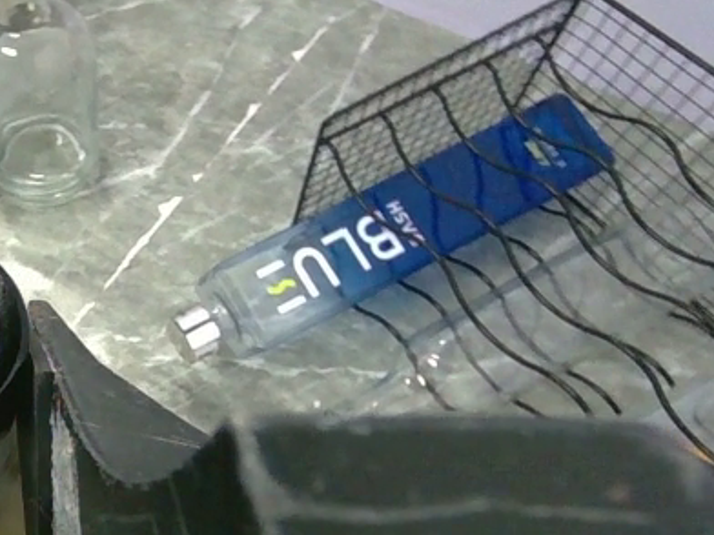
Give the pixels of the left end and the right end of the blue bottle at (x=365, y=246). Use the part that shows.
(x=179, y=347) and (x=591, y=124)
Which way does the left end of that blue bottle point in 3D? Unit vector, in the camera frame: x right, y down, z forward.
[-0.74, 0.45, -0.49]
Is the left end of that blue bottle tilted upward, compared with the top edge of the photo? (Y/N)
N
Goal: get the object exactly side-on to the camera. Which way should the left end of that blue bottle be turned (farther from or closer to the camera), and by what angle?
Turn it 33 degrees farther from the camera.
